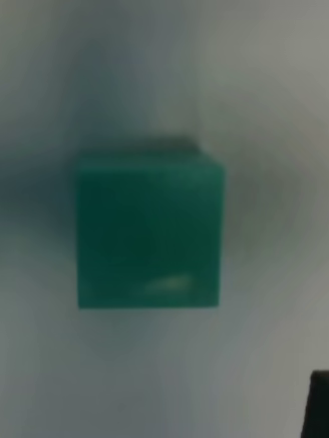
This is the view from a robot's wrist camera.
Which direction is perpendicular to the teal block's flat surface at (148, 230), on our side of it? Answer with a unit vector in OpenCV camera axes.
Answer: [0.05, 0.21, -0.98]
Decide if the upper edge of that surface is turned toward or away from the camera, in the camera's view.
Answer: toward
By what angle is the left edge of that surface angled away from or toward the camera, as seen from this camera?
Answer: 1 deg toward
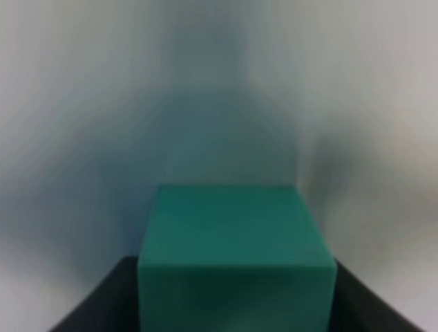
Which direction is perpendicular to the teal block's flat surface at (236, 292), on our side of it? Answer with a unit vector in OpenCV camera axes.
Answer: [0.06, 0.28, -0.96]
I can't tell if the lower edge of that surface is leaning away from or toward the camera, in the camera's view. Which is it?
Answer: away
